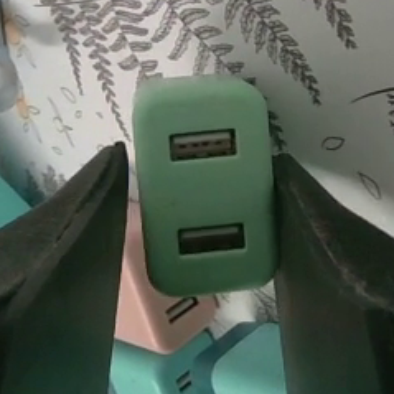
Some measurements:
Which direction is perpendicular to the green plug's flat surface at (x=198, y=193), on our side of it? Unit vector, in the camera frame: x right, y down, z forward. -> (0.02, 0.30, -0.95)
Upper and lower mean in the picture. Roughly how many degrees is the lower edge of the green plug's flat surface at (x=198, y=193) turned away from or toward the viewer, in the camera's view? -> away by 17°
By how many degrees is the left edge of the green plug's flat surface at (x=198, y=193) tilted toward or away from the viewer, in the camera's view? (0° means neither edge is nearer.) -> toward by 1°
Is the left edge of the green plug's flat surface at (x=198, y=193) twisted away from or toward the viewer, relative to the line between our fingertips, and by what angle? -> toward by 2°
